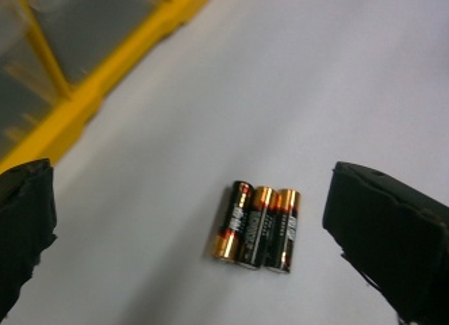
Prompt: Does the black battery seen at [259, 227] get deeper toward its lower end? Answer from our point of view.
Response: no

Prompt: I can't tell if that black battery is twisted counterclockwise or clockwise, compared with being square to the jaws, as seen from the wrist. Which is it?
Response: clockwise

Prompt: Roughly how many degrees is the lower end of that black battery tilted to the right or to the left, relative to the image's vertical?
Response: to the left by 14°

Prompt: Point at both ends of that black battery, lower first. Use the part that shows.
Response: [249, 268] and [270, 187]

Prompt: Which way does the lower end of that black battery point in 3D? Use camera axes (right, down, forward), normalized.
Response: [-0.28, 0.86, -0.42]

